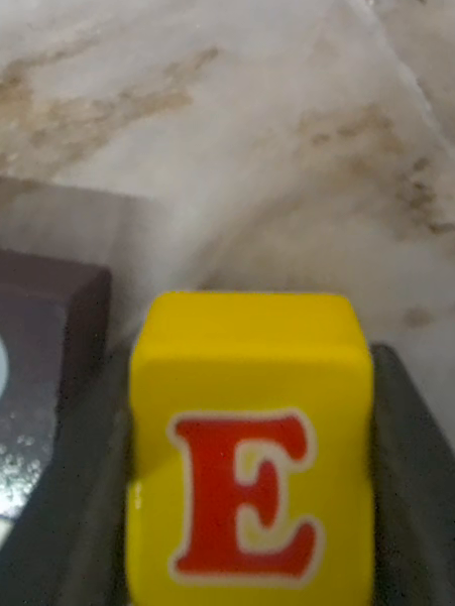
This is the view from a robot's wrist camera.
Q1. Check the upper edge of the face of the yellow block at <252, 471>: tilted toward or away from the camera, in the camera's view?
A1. toward

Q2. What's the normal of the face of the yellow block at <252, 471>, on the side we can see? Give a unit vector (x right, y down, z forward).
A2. (-0.03, 0.29, -0.96)

